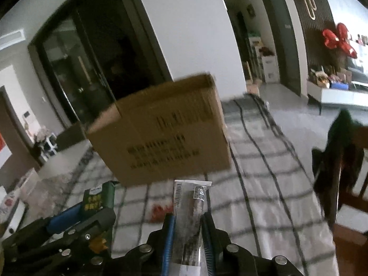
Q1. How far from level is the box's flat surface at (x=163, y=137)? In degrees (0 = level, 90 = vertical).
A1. 88 degrees.

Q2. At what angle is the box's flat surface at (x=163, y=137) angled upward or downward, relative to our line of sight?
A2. 34 degrees downward.

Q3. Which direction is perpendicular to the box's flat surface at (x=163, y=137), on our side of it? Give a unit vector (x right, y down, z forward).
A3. (-0.06, 0.55, -0.83)

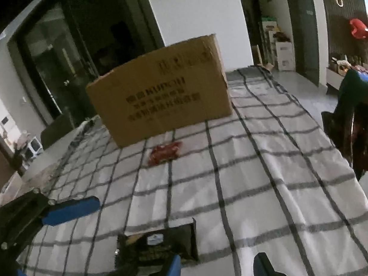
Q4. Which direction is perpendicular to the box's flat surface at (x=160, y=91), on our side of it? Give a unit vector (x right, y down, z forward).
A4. (-0.04, 0.57, -0.82)

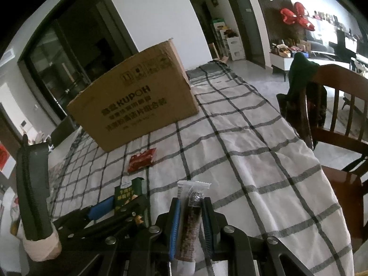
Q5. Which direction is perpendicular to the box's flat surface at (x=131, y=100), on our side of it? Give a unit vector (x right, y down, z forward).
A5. (0.11, 0.65, -0.75)

